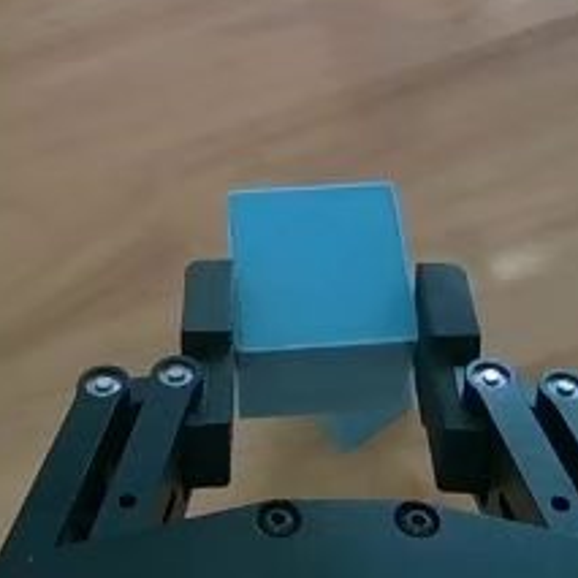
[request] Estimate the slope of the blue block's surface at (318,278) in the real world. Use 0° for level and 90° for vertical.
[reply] 7 deg.
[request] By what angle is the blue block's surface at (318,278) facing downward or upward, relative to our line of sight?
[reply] 33 deg up.
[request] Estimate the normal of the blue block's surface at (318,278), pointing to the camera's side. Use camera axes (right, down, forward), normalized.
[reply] x=-0.02, y=-0.54, z=-0.84
